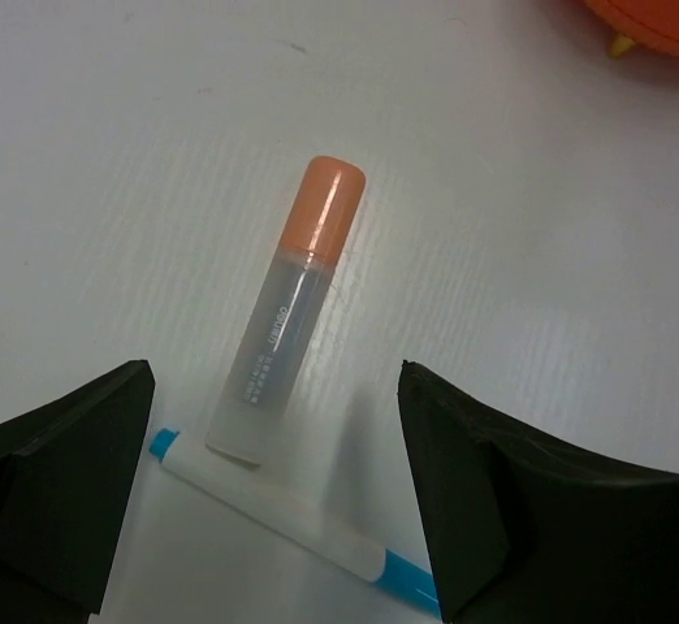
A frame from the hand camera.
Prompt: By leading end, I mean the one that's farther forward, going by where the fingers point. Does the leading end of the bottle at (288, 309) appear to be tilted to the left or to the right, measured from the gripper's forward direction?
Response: to the right

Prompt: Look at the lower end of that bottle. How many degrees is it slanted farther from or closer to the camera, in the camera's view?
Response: closer to the camera by 1°

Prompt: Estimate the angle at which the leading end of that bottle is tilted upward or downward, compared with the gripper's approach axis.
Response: upward by 40°

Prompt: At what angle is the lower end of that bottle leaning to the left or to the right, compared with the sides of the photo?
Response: to the left by 21°

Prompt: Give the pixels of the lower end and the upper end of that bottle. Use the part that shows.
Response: (231, 456) and (345, 162)

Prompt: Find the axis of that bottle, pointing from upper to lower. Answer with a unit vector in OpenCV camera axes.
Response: (-0.36, 0.93, -0.04)

